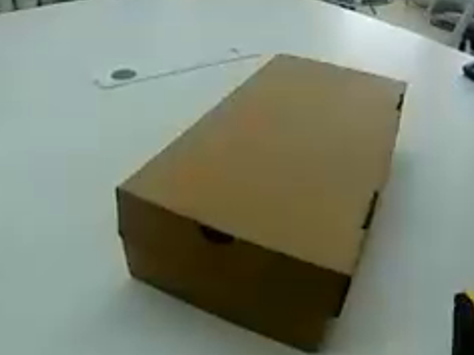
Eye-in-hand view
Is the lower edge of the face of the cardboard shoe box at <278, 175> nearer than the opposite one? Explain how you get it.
Normal (right, down, forward): (0.05, -0.80, -0.60)
Result: Yep
